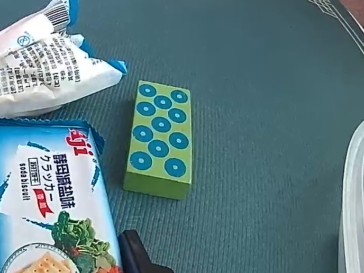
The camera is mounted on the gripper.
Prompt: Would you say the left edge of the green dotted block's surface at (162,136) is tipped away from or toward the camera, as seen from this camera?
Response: toward

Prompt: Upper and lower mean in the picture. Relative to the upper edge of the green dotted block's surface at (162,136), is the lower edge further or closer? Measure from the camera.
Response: closer

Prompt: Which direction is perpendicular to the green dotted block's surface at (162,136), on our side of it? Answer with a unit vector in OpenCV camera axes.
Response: x=0.28, y=-0.63, z=-0.73

